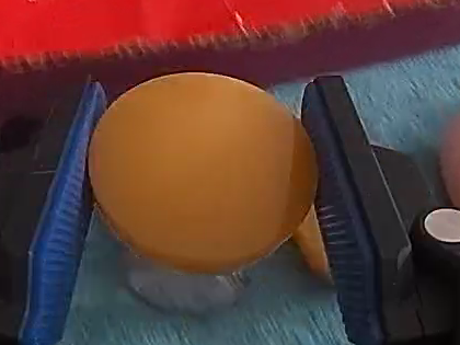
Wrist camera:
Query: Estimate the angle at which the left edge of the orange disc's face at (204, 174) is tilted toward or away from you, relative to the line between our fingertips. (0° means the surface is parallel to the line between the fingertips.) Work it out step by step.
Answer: Normal (right, down, forward): (0.10, -0.38, -0.92)
Line between the fingertips: (1.00, -0.01, 0.06)
Result: toward me by 3°
